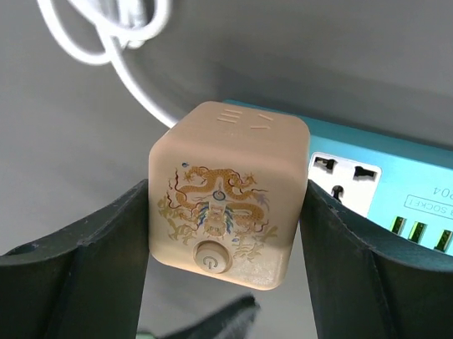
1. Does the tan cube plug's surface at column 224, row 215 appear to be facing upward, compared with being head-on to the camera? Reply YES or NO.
NO
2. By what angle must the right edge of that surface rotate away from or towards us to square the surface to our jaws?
turn it 9 deg away from us
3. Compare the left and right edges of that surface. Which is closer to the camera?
the right edge
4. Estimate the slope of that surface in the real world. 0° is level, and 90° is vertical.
17 deg
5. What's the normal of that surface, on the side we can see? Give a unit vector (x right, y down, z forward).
x=-0.18, y=0.41, z=-0.89
